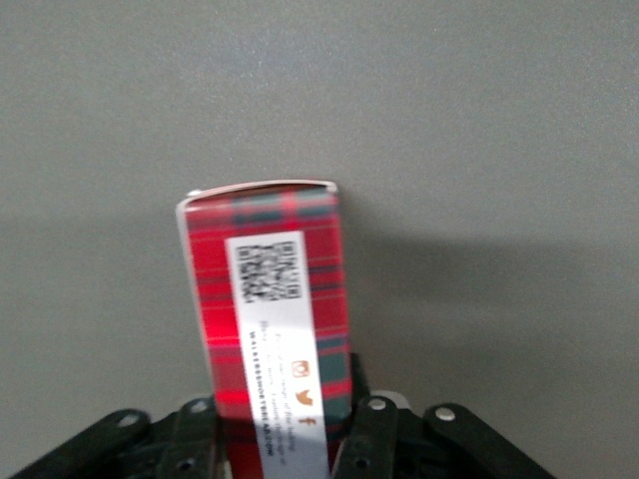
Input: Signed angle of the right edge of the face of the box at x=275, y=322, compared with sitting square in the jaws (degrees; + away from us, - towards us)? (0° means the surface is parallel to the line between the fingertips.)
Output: -3
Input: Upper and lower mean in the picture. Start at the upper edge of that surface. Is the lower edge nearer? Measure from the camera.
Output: No.
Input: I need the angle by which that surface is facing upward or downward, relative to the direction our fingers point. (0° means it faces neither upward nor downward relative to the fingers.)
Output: 4 degrees down.
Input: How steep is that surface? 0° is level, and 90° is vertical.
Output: 2 degrees.
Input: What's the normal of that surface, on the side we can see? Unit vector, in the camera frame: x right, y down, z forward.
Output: x=-0.05, y=0.22, z=-0.97
